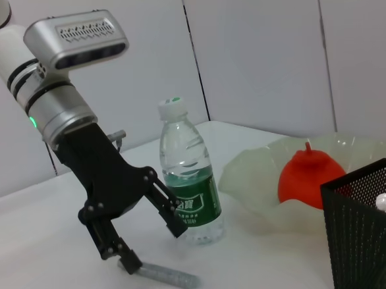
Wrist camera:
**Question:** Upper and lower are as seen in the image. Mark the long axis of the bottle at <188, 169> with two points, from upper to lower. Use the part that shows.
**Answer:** <168, 99> and <209, 243>

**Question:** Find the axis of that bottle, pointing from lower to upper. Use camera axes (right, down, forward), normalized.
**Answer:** [-0.26, -0.95, -0.16]

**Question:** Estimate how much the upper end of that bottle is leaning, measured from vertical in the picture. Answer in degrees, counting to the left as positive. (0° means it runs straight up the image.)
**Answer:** 16

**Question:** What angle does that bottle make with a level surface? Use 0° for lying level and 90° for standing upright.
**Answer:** 82°

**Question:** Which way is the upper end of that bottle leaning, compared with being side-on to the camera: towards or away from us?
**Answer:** towards

